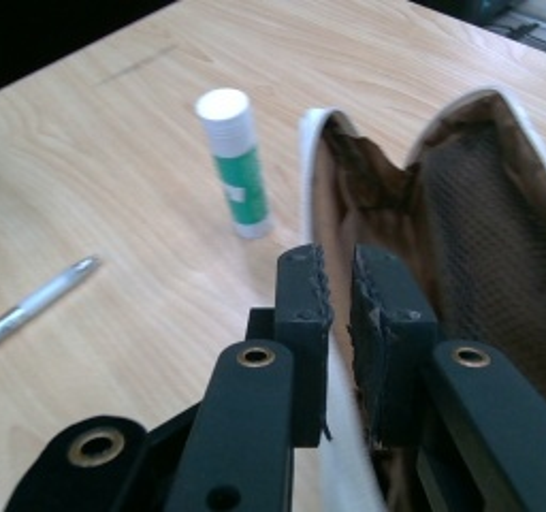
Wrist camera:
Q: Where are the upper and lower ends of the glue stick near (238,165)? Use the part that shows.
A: (217,89) and (257,237)
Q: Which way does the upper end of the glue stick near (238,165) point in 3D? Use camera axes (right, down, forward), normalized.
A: (-0.15, -0.60, -0.79)
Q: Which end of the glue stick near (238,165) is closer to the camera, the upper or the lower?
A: the upper end
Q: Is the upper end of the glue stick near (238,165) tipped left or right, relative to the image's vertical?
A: left
